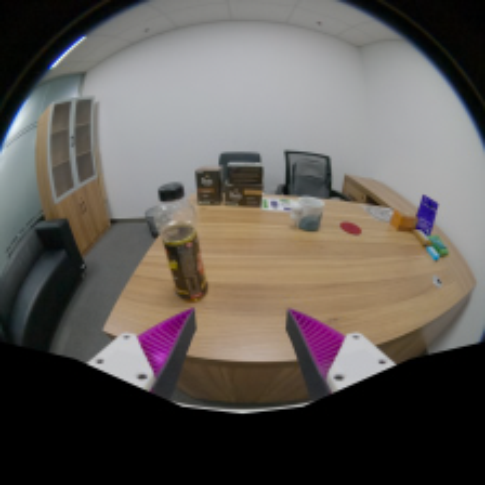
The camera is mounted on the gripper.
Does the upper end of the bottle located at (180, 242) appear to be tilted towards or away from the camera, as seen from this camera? towards the camera
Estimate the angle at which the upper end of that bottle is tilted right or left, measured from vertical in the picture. left by 12 deg
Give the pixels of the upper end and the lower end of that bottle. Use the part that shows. (170, 183) and (195, 300)
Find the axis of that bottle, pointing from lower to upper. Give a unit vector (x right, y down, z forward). x=-0.03, y=-0.85, z=-0.52
